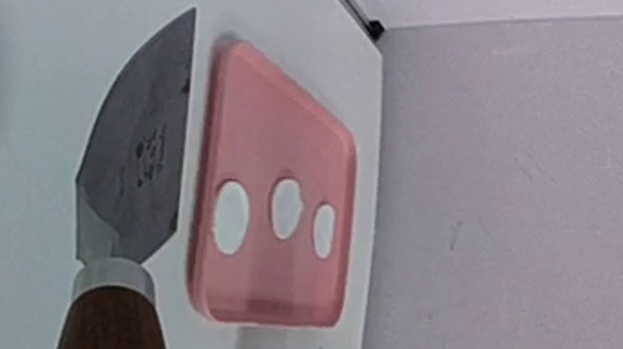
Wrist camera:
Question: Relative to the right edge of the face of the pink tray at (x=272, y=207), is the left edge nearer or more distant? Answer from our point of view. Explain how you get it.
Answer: Normal (right, down, forward): [0.92, 0.01, -0.39]
Result: nearer

